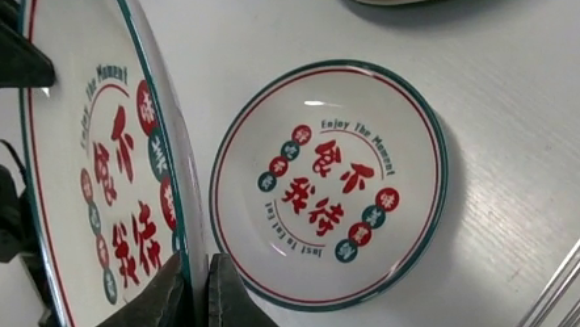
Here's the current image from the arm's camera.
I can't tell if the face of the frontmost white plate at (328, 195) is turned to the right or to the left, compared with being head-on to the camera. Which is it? Left.
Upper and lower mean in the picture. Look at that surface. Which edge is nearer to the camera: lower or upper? Lower.
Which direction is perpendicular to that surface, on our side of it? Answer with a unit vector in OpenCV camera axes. (-0.50, -0.23, -0.84)
